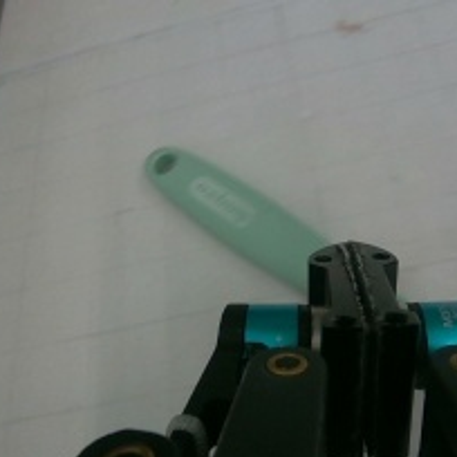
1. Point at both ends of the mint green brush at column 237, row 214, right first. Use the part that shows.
column 319, row 270 and column 150, row 154
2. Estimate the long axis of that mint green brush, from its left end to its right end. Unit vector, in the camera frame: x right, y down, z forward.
(0.68, 0.49, -0.54)
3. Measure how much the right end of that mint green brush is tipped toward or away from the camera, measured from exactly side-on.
toward by 35°
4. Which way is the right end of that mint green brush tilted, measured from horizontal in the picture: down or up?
down
